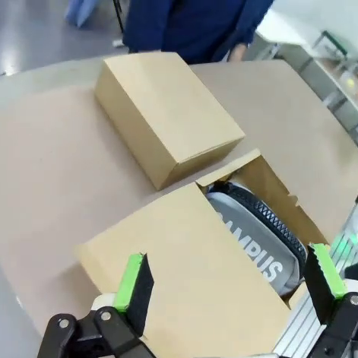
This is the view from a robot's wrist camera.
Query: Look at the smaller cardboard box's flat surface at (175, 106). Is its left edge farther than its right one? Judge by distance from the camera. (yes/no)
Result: no
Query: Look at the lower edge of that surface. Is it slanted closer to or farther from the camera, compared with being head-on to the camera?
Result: closer
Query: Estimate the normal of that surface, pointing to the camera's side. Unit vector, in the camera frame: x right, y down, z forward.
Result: x=0.40, y=-0.49, z=-0.77
